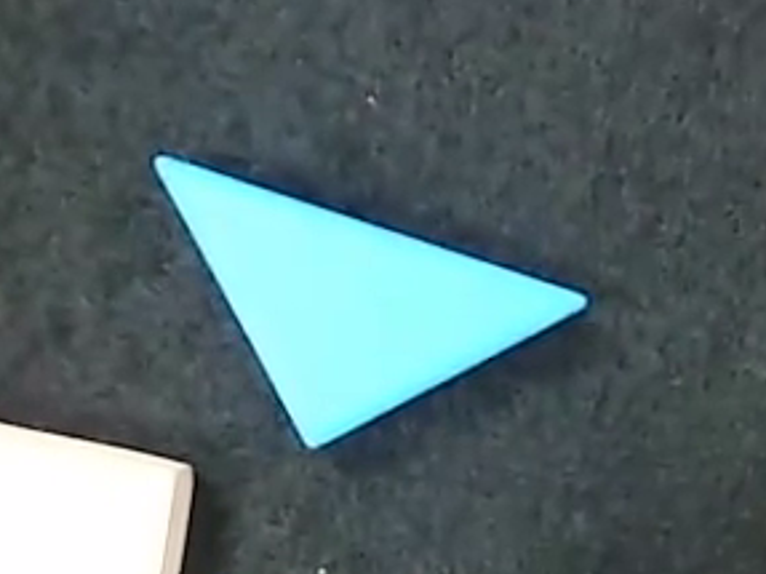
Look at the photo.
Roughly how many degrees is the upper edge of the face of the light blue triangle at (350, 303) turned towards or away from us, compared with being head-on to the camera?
Away by 3 degrees

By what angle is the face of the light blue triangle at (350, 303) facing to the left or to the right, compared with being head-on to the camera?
Left by 7 degrees

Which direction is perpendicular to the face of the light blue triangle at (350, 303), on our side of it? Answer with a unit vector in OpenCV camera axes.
(-0.09, -0.06, -0.99)

